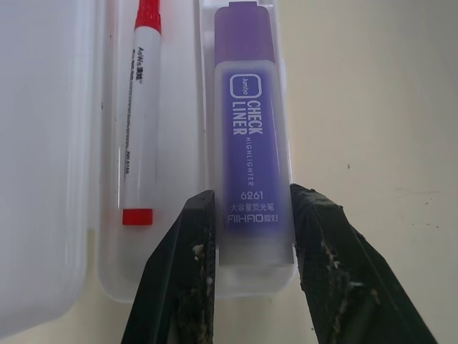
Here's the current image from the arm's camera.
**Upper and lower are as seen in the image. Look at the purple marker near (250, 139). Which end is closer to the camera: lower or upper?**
the lower end

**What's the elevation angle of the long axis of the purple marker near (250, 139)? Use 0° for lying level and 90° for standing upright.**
12 degrees

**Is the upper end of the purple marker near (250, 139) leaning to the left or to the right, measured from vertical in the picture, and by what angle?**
to the left by 2 degrees

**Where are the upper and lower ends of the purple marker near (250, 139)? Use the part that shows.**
(244, 1) and (255, 265)

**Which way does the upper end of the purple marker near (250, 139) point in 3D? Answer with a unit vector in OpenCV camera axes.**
x=-0.01, y=-0.94, z=0.35

